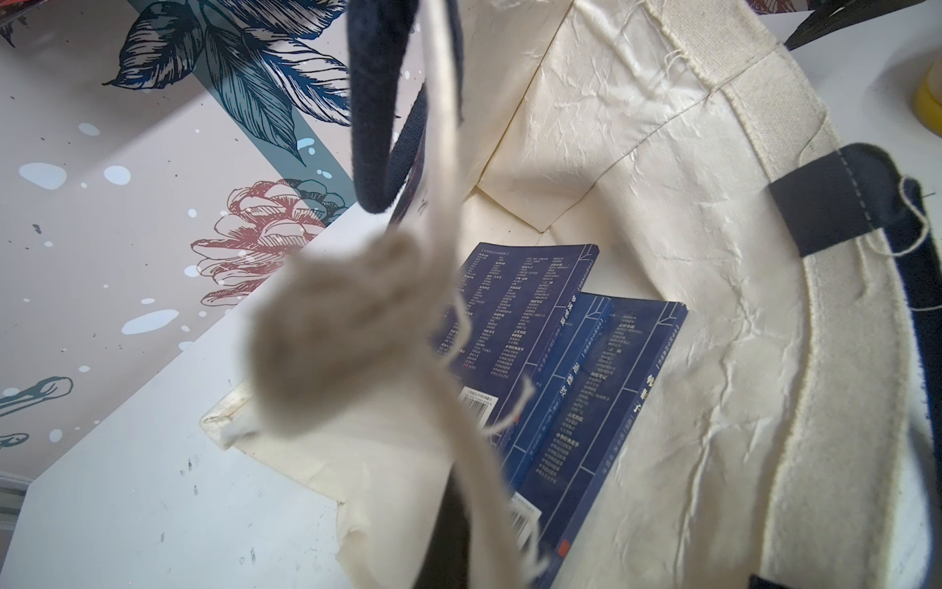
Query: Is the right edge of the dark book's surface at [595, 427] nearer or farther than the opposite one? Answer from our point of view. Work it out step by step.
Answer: Normal (right, down, forward): (-0.53, -0.72, -0.45)
Result: Nearer.
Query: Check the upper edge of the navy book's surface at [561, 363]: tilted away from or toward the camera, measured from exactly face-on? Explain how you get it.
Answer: Normal (right, down, forward): (-0.27, -0.67, -0.70)
Result: Away.
